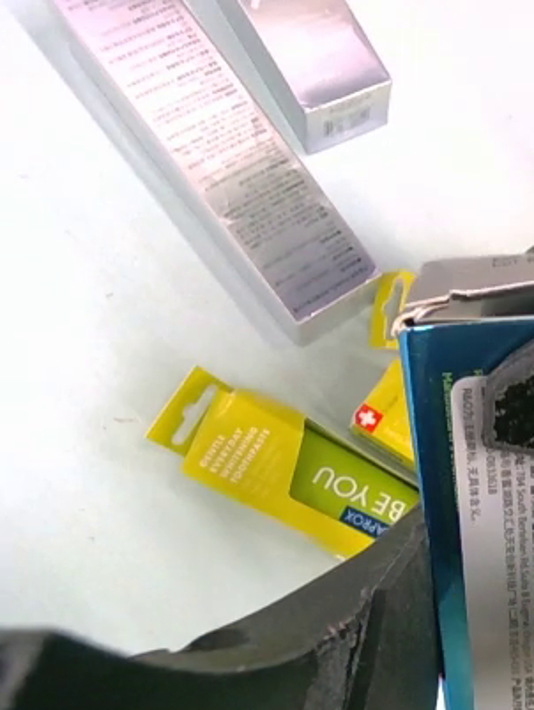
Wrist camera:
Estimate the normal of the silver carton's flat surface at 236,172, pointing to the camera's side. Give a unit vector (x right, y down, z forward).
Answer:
(-0.09, -0.20, -0.98)
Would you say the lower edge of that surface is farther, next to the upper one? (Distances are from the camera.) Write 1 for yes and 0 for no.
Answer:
0
